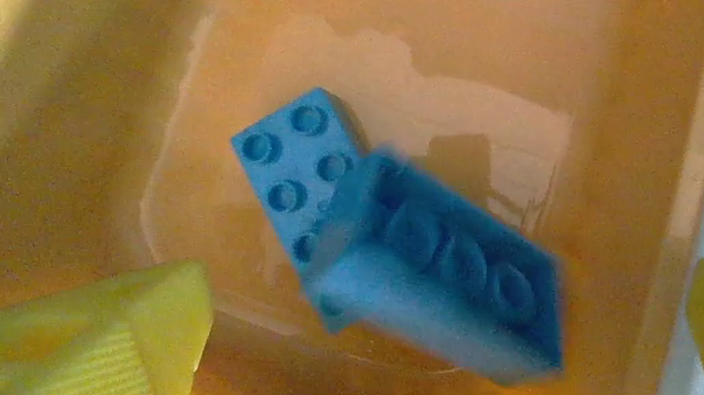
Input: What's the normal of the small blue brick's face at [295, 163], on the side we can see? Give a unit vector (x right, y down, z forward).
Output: (-0.27, -0.01, -0.96)
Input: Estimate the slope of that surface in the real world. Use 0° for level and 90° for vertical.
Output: 5°
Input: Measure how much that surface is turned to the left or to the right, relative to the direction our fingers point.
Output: to the left by 7°
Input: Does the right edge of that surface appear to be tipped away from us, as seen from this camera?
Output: nope
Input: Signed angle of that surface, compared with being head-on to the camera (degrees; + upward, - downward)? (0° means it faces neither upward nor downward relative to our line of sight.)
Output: 5
